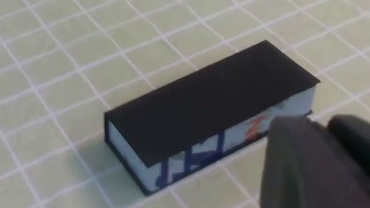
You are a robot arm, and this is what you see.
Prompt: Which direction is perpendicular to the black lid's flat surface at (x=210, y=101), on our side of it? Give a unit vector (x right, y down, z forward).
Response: (0.03, -0.66, -0.75)

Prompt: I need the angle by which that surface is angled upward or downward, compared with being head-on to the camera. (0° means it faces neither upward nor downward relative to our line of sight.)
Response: up by 42 degrees

